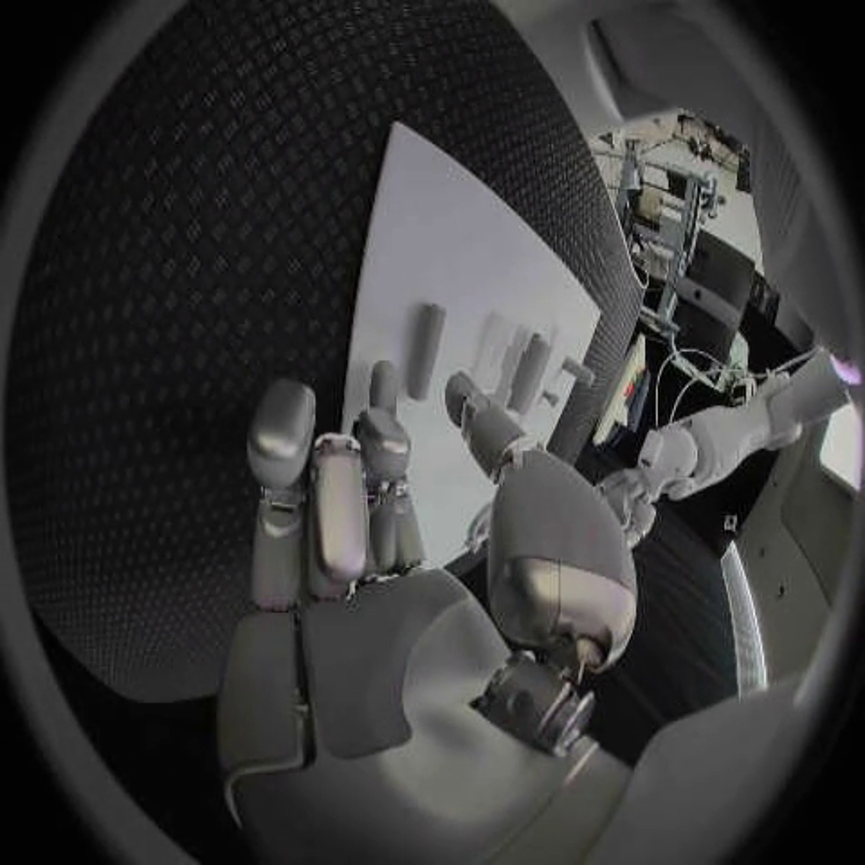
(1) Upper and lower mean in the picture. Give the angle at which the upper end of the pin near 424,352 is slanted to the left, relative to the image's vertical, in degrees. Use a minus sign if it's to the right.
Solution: -12
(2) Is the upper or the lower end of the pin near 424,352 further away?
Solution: lower
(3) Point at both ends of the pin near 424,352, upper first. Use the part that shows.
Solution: 434,304 and 414,400
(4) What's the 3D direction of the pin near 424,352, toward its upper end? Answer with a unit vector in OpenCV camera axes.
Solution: [0.26, -0.87, -0.42]
